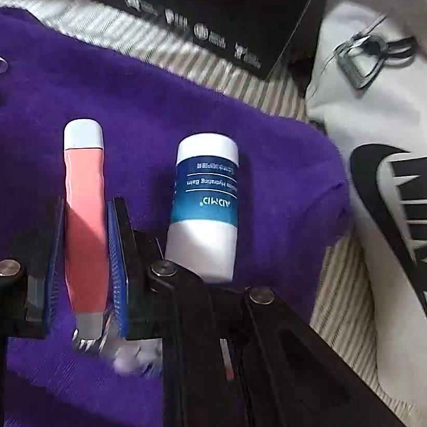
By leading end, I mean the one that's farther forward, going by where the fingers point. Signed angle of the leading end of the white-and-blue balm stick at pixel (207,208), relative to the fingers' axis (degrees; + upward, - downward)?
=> 44
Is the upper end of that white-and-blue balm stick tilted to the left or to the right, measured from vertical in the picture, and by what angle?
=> To the right by 4 deg.
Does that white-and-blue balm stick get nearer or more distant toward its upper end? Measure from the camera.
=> More distant.
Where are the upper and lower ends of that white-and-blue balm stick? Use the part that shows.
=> (210,133) and (200,282)
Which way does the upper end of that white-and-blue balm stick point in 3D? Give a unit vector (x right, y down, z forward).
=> x=0.04, y=-0.95, z=0.31
